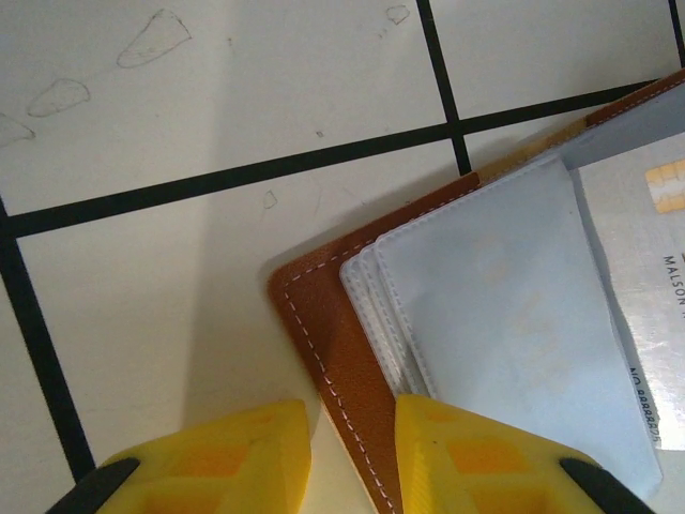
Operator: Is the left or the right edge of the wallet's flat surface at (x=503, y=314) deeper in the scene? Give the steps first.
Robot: Normal (right, down, forward): [0.31, 0.02, -0.95]
Result: The right edge.
